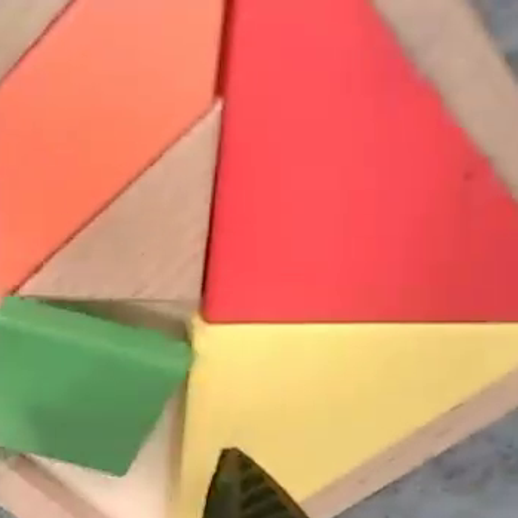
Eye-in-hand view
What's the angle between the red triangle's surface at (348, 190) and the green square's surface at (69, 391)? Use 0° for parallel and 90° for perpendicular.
7 degrees.
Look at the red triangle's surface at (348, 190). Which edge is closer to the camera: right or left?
Left.
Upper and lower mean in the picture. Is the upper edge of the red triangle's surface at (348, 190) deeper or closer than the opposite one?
Closer.
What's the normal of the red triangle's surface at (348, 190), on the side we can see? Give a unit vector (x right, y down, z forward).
[0.21, 0.37, -0.90]
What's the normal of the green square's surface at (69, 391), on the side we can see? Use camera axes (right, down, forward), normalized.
[0.13, 0.47, -0.87]
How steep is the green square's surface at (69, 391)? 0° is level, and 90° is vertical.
3 degrees.
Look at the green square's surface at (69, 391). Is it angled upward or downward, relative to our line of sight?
Down.
